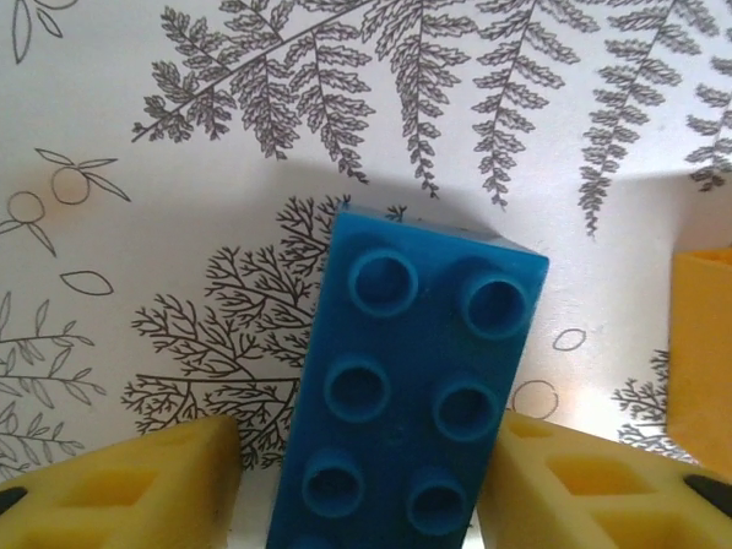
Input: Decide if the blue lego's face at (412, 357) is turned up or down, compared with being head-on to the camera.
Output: down
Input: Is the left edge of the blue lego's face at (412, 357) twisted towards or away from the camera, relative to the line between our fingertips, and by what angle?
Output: 1° towards
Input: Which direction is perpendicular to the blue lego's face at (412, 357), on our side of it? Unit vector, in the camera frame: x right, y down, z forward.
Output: (0.05, 0.24, -0.97)
